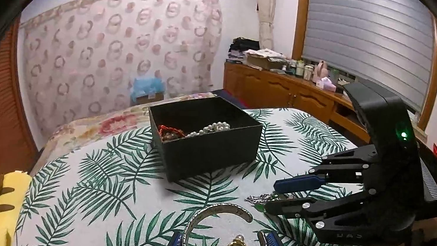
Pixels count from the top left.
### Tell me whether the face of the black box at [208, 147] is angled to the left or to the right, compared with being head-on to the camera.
Right

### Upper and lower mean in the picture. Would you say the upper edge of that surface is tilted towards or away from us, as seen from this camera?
Towards

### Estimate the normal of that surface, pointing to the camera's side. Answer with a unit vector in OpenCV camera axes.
(0.43, 0.42, -0.80)

